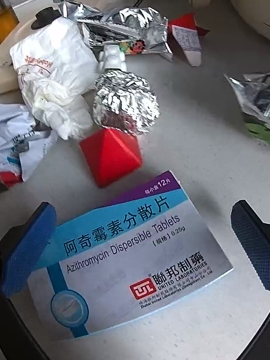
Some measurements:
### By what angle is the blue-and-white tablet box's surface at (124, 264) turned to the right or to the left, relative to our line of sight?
15° left.

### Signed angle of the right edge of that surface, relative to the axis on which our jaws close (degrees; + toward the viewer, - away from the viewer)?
10

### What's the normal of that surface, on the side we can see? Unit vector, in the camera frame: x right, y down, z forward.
(-0.21, -0.39, -0.90)

